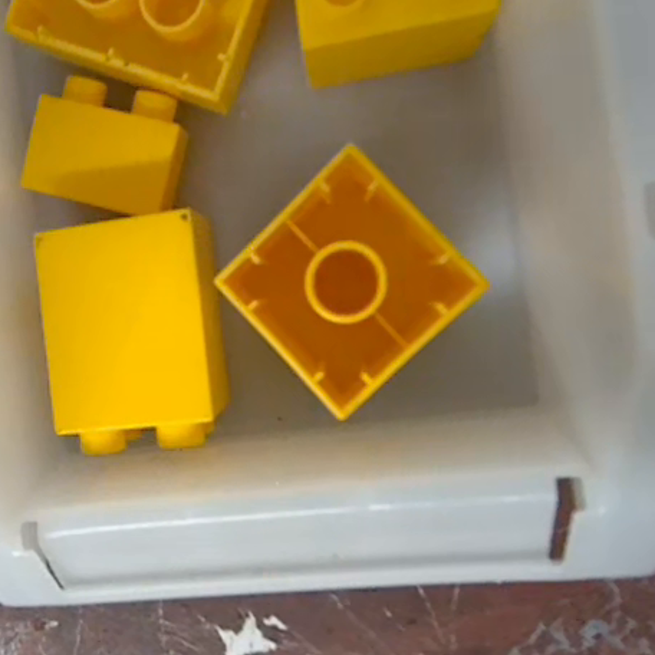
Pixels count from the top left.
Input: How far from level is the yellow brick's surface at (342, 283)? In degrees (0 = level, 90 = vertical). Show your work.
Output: Normal (right, down, forward): x=-0.02, y=0.02, z=-1.00
Up: x=-0.04, y=0.04, z=-1.00
Result: 1°
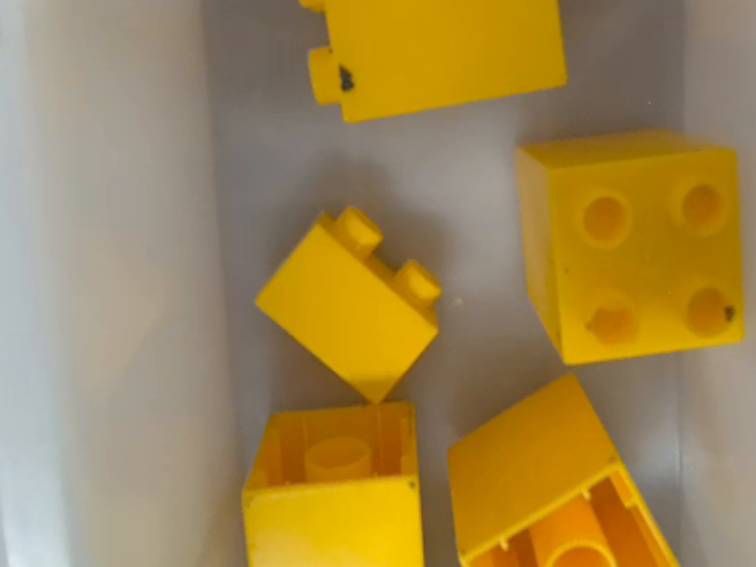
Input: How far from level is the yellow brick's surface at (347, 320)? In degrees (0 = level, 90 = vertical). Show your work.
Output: Normal (right, down, forward): x=-0.02, y=0.26, z=-0.97
Up: x=-0.03, y=0.26, z=-0.96
Result: 1°
